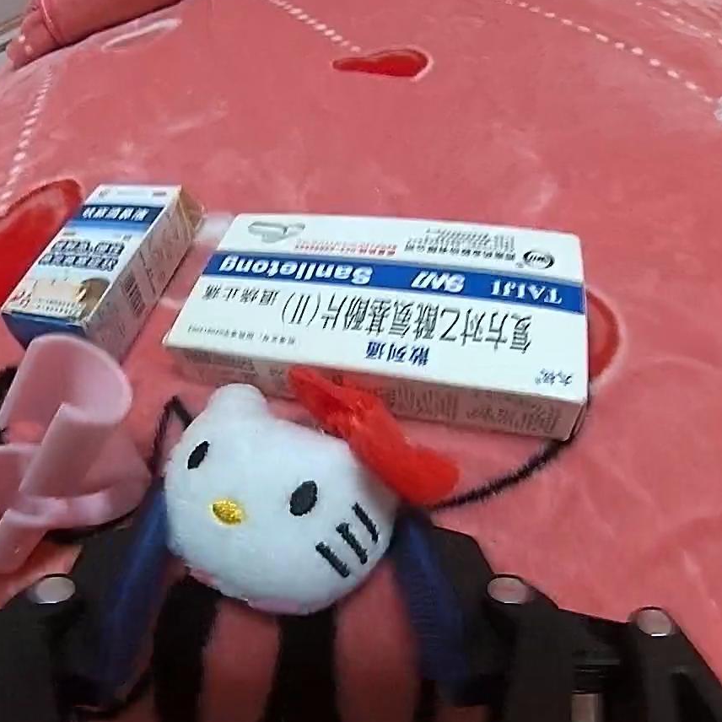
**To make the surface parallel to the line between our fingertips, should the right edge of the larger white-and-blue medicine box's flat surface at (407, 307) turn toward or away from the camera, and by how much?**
Turn it 15 degrees away from the camera

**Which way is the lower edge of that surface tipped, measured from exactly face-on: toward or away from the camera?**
Toward the camera

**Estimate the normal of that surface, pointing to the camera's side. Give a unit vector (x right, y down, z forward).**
(-0.12, -0.58, -0.80)

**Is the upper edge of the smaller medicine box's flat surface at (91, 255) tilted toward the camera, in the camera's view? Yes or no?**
No

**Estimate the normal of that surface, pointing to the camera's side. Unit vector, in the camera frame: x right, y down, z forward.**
(0.01, -0.61, -0.79)

